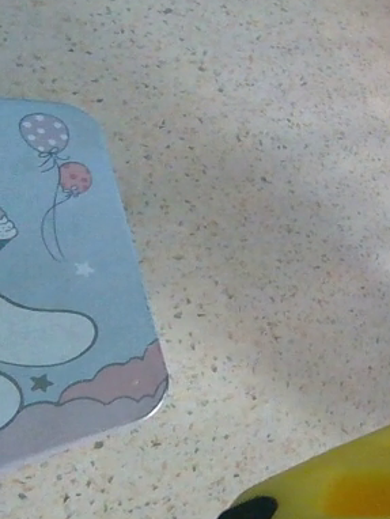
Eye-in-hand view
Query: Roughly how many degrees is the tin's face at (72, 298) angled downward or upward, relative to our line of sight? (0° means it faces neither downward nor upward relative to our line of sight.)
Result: 17° up.
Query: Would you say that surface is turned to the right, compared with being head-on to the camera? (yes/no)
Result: Yes.
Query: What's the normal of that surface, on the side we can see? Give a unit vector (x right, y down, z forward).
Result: [0.35, -0.33, -0.88]
